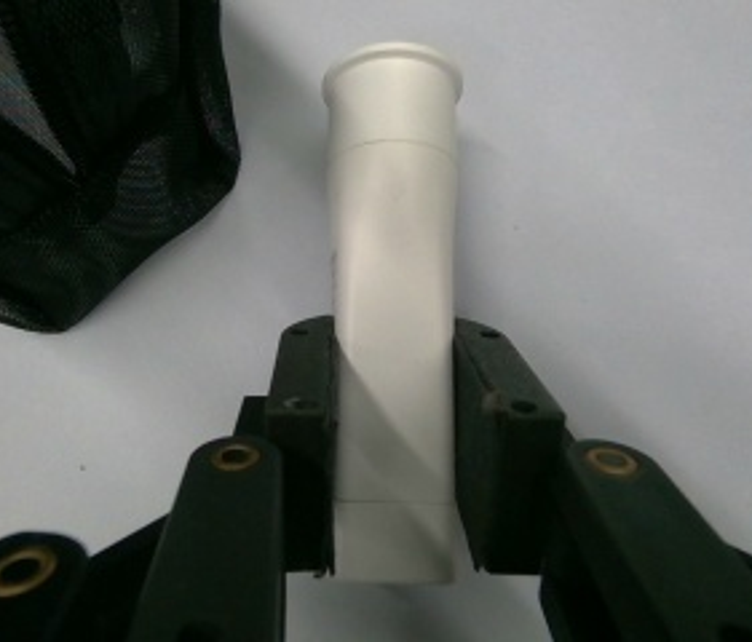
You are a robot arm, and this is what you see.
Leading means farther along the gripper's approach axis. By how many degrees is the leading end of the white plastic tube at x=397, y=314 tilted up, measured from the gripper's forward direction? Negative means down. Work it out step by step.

Ends: upper x=397, y=43; lower x=396, y=583
Axis, lower to upper (right, down, forward): [0.00, -1.00, 0.03]
Fingers: [-0.08, -0.31, 0.95]
Result: 71

